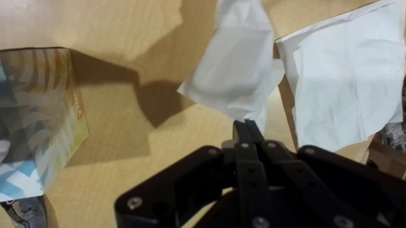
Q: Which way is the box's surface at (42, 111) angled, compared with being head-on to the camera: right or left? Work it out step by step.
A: Normal (right, down, forward): [0.98, -0.12, 0.15]
Result: right
